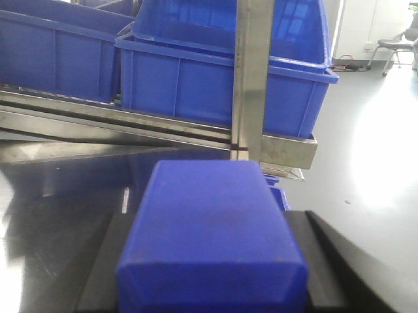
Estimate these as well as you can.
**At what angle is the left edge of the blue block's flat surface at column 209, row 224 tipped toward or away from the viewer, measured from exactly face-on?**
Away from the viewer by 2 deg.

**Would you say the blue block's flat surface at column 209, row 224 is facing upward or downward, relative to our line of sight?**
Upward.

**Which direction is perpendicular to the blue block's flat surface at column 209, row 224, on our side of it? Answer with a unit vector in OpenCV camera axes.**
[-0.02, -0.91, -0.42]

